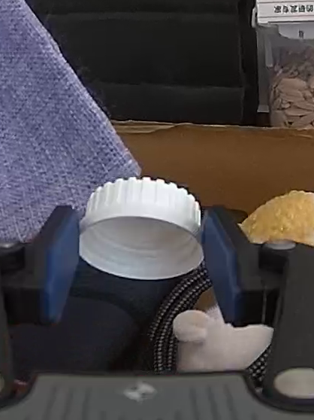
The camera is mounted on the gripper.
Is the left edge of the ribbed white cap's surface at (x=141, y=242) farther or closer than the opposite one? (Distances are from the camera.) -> farther
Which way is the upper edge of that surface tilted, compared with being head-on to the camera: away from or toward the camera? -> toward the camera
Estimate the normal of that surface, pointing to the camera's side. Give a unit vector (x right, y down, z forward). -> x=-0.15, y=0.71, z=-0.69
